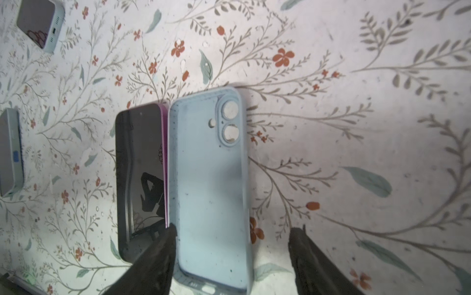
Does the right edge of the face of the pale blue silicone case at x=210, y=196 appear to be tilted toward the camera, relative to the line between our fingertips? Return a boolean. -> True
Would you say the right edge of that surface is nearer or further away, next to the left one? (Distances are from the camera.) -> Nearer.
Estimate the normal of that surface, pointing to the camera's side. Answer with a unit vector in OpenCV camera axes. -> [-0.39, -0.04, -0.92]
